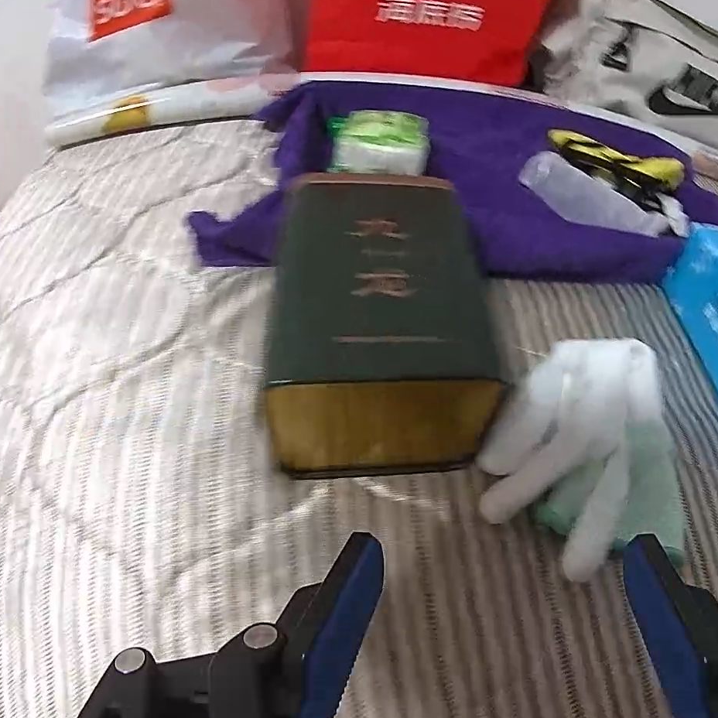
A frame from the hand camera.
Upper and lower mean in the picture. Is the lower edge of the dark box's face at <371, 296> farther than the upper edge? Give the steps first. Normal (right, down, forward): x=0.02, y=-0.63, z=-0.78
Result: No
